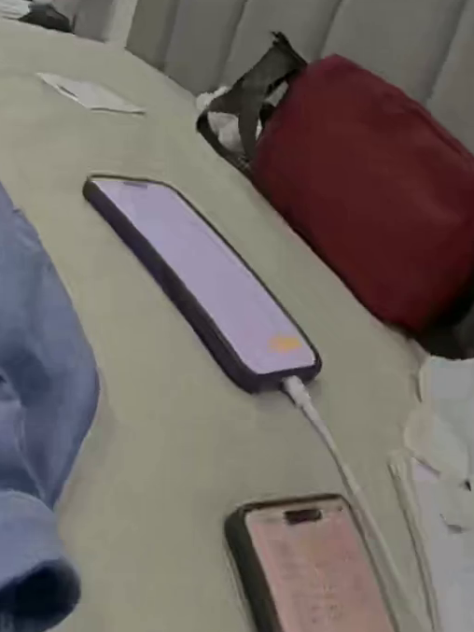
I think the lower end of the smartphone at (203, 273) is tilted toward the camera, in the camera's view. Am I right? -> Yes.
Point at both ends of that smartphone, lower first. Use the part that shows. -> (298, 391) and (96, 168)
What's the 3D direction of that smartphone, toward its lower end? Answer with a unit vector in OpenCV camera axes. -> [0.62, 0.70, -0.35]
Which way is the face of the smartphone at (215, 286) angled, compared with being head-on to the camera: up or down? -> Up.
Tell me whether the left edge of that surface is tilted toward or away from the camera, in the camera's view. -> Toward the camera.
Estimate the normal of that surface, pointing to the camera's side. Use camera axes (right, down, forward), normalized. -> [0.55, -0.71, -0.44]
